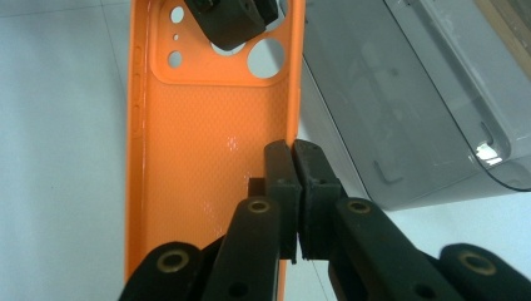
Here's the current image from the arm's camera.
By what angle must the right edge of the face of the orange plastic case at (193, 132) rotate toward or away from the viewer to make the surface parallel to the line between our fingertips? Turn it 6 degrees away from the viewer
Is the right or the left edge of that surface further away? Left
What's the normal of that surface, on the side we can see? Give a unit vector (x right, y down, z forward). [-0.10, 0.02, -0.99]
